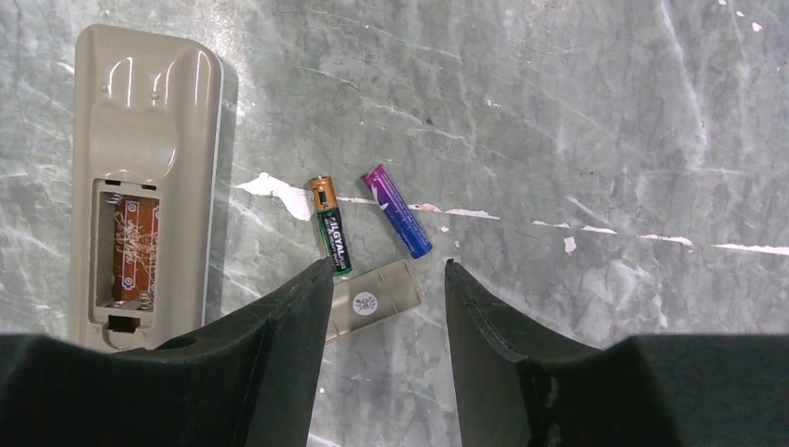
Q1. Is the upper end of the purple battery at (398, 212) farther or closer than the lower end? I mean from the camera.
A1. Closer.

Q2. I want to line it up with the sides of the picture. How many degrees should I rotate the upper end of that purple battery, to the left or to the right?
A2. Turn it right by 34°.

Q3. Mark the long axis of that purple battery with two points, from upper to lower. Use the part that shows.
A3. (370, 170) and (425, 254)

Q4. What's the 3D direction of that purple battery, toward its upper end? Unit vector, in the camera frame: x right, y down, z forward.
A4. [-0.55, -0.81, -0.20]

